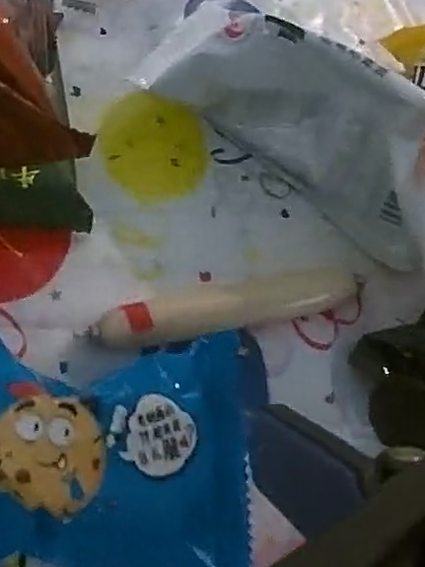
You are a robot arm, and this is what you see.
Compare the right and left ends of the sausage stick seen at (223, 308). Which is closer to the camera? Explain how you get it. Ends: right (358, 281); left (87, 333)
Axis, left to right (right, down, forward): x=0.85, y=-0.14, z=0.51
Result: the left end
